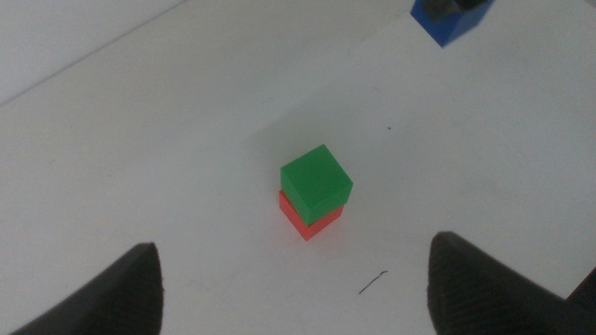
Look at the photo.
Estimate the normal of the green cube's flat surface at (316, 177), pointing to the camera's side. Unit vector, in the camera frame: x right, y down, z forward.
(0.03, -0.39, -0.92)
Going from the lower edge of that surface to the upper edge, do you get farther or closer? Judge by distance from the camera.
farther
